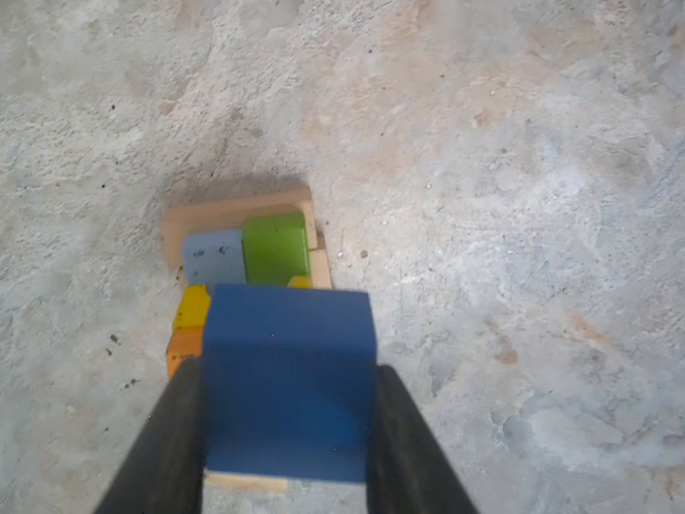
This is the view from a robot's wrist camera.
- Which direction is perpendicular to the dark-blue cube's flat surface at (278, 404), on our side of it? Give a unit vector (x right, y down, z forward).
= (0.08, 0.43, -0.90)
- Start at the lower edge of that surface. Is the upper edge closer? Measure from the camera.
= yep
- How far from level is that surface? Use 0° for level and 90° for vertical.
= 2°
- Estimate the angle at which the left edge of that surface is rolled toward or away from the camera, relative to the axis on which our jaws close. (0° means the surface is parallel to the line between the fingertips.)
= 3° away
